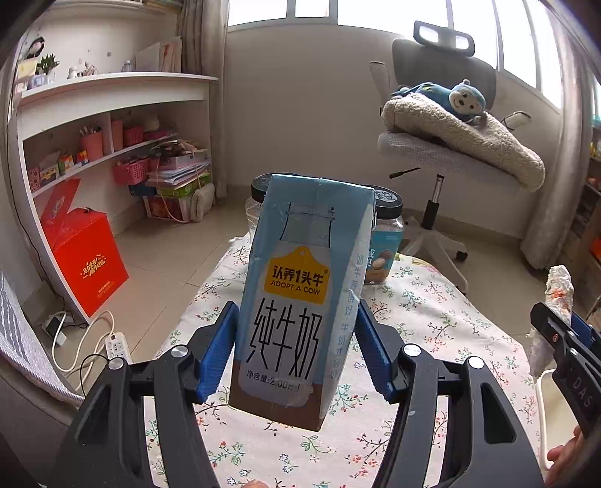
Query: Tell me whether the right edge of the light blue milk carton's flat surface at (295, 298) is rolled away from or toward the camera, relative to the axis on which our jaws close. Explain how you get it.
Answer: Normal (right, down, forward): x=-0.13, y=-0.18, z=-0.97
Line between the fingertips: x=1.00, y=0.01, z=0.03
Result: toward the camera
